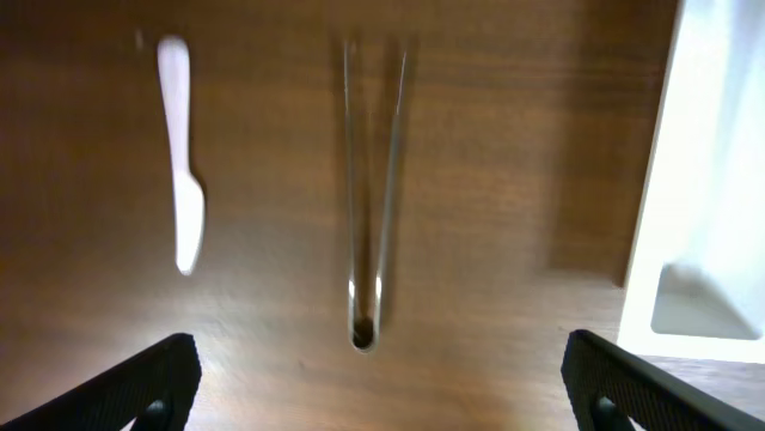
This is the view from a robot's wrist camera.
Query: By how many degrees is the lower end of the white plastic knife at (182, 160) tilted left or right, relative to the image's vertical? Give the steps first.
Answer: Ends: lower (193, 274); upper (169, 36)
Result: Right by 6 degrees.
